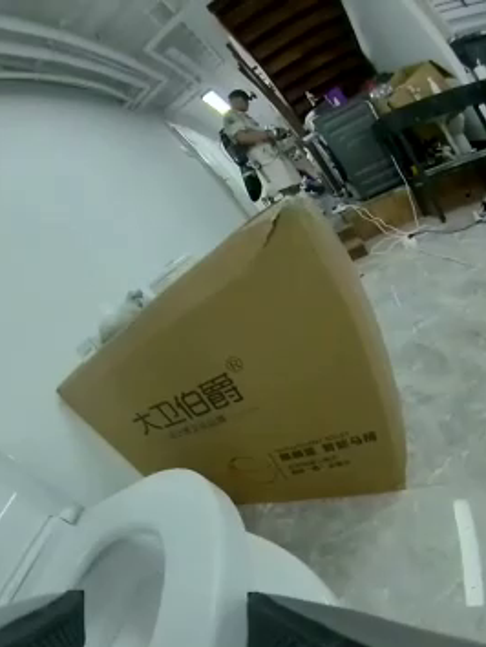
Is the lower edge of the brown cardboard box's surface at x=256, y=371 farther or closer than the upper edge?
farther
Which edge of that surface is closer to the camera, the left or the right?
the right edge
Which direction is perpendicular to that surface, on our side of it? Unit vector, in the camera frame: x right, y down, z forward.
x=-0.19, y=0.40, z=-0.90
